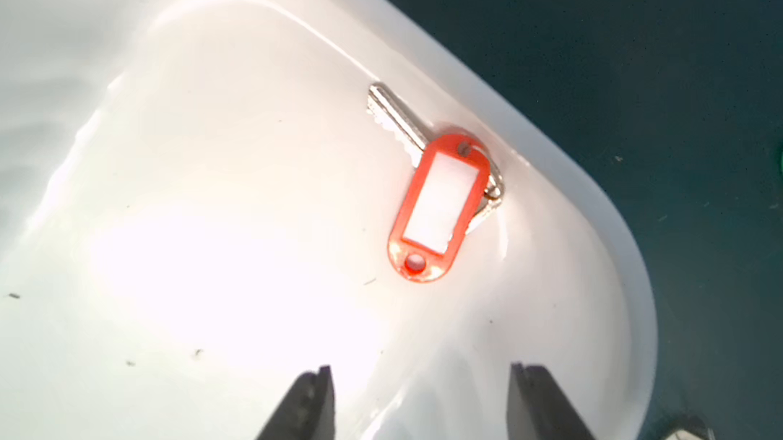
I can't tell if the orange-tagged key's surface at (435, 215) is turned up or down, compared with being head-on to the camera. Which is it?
Down.
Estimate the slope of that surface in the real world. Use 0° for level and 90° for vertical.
4°.
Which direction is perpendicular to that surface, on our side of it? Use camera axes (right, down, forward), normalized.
(-0.03, 0.36, -0.93)
